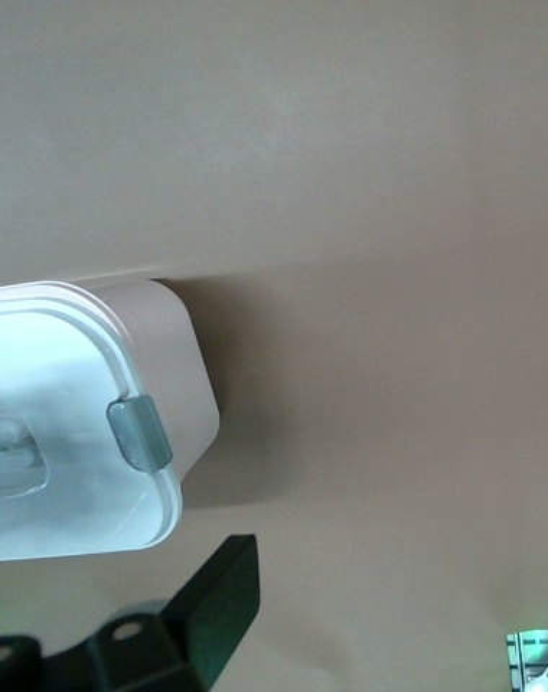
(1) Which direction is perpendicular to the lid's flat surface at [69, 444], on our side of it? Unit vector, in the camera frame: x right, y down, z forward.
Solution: x=-0.38, y=0.33, z=-0.87
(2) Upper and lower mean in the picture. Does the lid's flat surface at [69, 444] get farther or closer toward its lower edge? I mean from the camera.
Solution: Farther.
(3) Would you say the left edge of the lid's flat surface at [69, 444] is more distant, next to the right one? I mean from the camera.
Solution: Yes.
